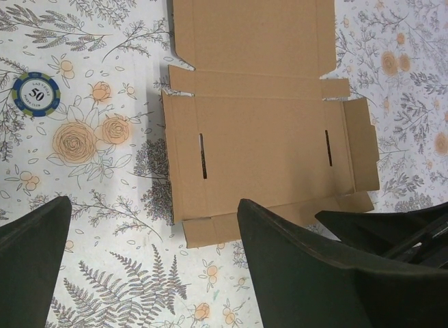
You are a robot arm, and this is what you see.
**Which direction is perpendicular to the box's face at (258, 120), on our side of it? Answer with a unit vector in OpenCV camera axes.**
x=0.56, y=-0.07, z=-0.83

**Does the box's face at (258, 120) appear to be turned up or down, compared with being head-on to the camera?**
up

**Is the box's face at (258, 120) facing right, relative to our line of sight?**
yes

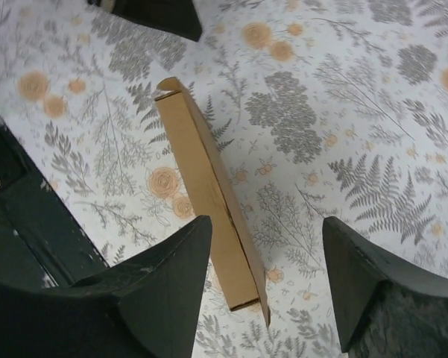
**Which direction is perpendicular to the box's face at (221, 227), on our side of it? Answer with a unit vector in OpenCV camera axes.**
x=-0.30, y=-0.02, z=-0.95

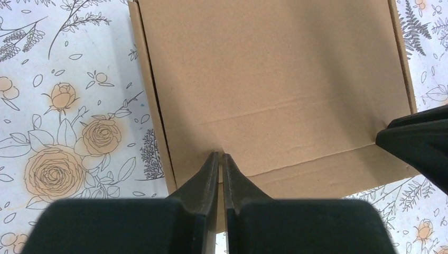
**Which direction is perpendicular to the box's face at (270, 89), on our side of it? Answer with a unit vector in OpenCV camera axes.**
x=0.15, y=-0.07, z=-0.99

